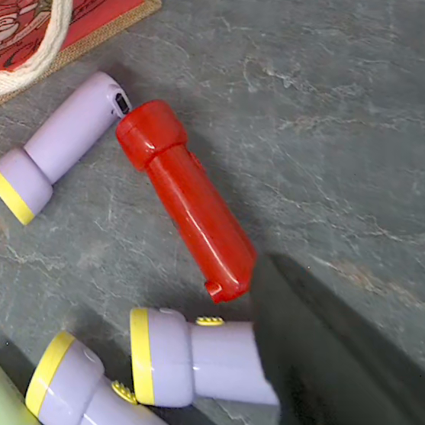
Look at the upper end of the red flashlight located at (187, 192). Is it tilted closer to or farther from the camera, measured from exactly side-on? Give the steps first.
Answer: Ends: upper (135, 108); lower (247, 291)
Axis, lower to upper (right, down, forward): [-0.53, -0.84, 0.10]
Result: Farther from the camera.
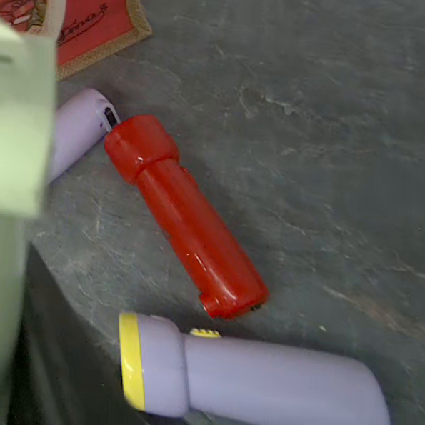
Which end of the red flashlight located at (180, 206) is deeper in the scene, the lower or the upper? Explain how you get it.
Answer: Ends: lower (246, 312); upper (126, 120)
Axis, upper to lower (right, down, forward): [0.50, 0.84, -0.20]
Result: The upper end.
